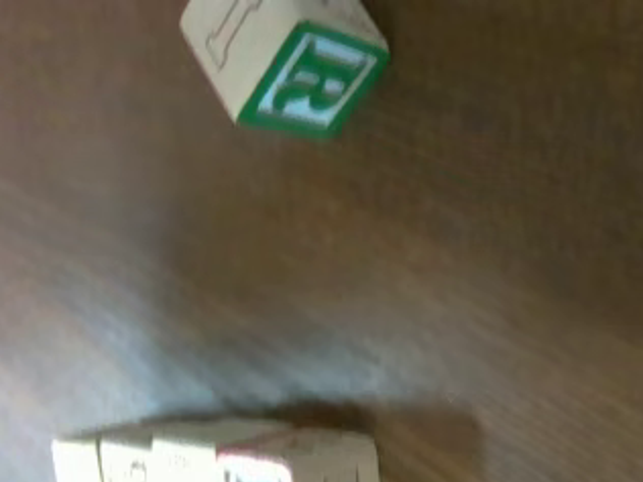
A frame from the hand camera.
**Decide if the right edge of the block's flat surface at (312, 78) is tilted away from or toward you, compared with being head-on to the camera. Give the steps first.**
Normal (right, down, forward): (0.45, 0.75, -0.48)
Result: Away

